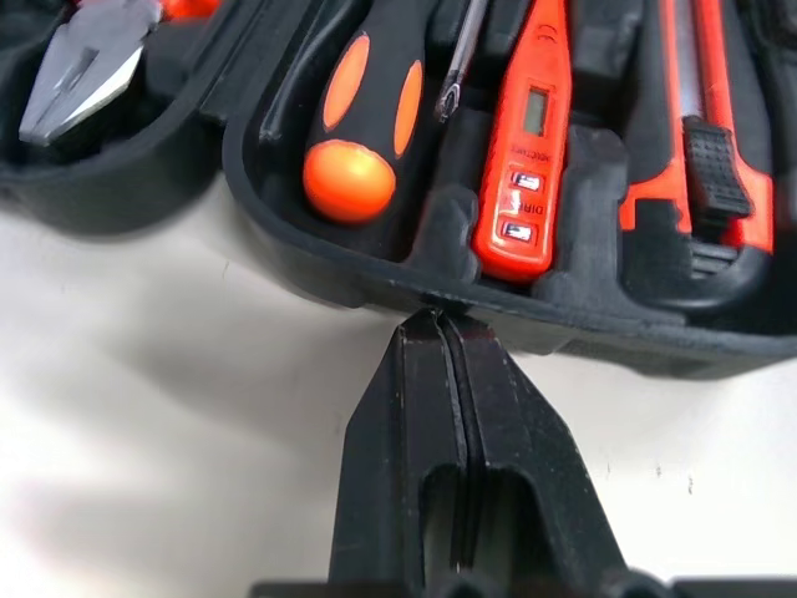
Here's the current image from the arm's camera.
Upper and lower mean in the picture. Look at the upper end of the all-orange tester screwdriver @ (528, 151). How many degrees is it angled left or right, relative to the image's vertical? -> right by 8°
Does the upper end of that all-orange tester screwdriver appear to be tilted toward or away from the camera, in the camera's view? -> away from the camera
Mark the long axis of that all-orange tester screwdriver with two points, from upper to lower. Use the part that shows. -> (549, 0) and (509, 281)
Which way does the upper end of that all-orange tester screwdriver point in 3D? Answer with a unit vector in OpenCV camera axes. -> x=0.22, y=-0.89, z=0.40
